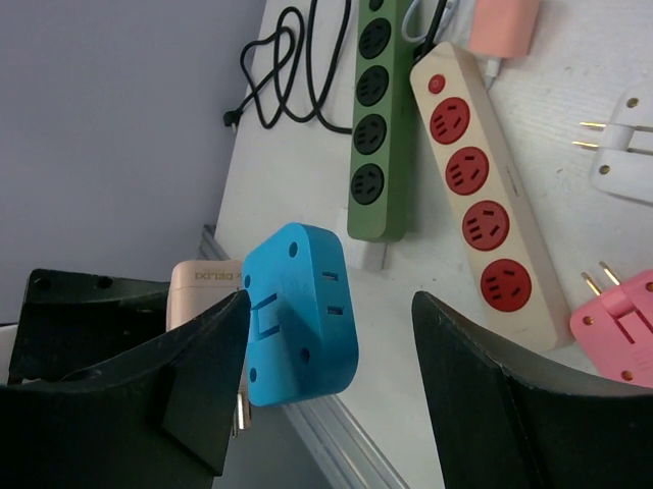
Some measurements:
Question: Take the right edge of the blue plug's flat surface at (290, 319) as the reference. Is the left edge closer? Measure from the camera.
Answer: No.

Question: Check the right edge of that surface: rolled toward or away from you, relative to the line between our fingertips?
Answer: Toward.

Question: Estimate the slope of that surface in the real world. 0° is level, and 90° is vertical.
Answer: 5°.

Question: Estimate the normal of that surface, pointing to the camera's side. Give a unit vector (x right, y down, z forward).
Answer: x=-0.77, y=-0.13, z=-0.63

